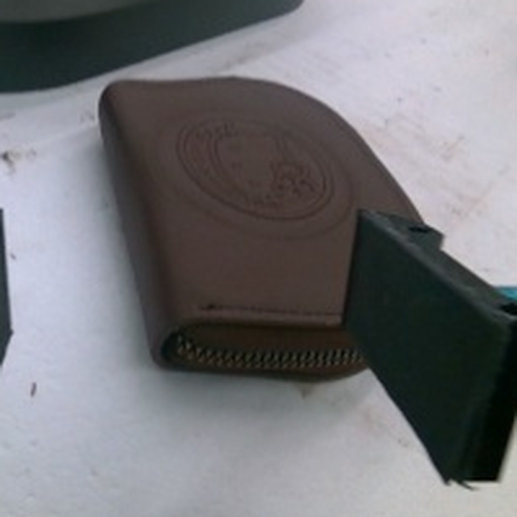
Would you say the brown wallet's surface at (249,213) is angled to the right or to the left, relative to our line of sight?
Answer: right
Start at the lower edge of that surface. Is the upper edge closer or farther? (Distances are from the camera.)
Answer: farther
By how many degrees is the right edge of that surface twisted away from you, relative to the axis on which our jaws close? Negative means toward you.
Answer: 9
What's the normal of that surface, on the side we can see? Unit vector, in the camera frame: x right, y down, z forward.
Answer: [0.31, -0.64, -0.70]
